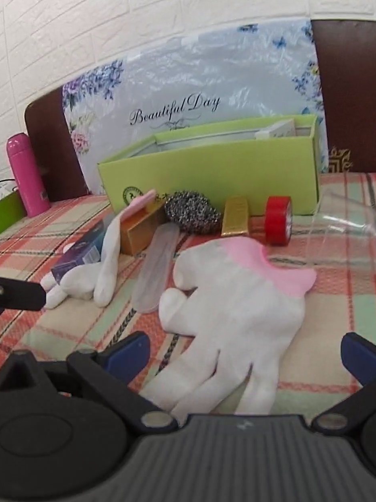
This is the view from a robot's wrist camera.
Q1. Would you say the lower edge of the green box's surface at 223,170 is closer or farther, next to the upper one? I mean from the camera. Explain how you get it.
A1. Normal (right, down, forward): x=-0.38, y=0.57, z=-0.72
Result: Farther.

